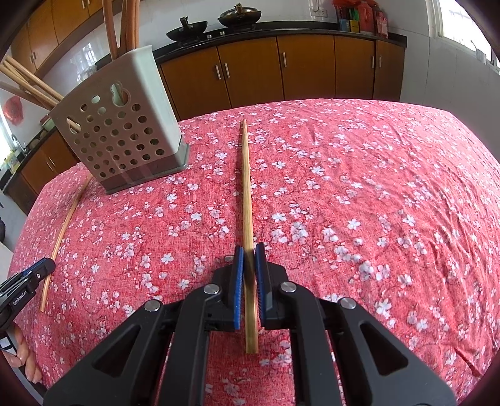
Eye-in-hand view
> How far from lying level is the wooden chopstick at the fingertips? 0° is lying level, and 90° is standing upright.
1 degree
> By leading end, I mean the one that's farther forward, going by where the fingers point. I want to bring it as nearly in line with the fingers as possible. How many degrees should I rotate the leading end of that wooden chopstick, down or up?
turn it 36 degrees down
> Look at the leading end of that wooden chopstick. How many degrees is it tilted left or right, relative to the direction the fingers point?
2 degrees left
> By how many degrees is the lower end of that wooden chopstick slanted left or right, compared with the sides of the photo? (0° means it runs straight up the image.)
2 degrees right
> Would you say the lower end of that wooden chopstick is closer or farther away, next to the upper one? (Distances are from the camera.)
closer
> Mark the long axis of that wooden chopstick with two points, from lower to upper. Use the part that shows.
252,353 and 244,119
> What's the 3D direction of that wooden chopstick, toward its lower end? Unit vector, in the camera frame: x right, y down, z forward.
[0.03, 0.77, -0.63]
